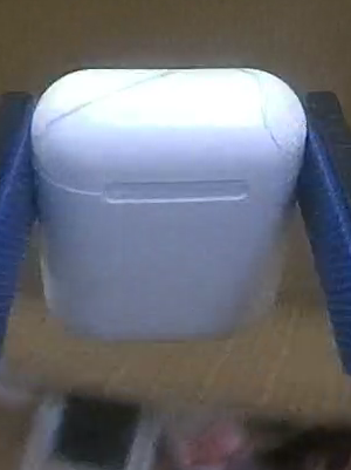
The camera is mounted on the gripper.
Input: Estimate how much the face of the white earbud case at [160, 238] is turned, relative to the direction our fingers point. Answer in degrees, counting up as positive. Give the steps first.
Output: Normal (right, down, forward): (0.04, 0.72, -0.70)
Fingers: (-0.01, -0.63, 0.78)
Result: -7
